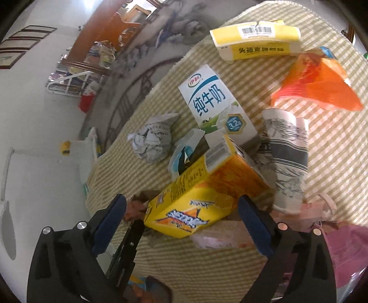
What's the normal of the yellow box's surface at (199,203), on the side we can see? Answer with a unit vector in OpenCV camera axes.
[-0.05, 0.49, -0.87]
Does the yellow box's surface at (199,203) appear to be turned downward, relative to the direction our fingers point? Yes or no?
Yes.
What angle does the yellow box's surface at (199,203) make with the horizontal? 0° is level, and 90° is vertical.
44°.
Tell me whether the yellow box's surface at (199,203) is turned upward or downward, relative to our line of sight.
Down.
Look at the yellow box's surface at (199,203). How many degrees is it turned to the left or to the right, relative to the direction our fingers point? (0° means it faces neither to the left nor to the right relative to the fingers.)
4° left.
